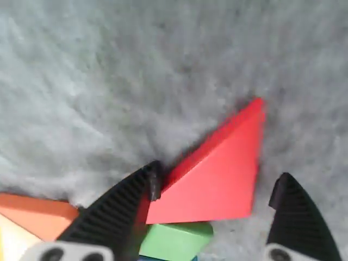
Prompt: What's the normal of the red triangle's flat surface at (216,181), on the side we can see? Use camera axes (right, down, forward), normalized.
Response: (0.10, 0.57, -0.82)

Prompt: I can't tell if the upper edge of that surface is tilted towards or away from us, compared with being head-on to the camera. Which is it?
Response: towards us

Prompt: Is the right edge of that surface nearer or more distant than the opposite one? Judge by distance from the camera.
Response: more distant

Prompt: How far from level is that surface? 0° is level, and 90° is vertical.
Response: 6 degrees

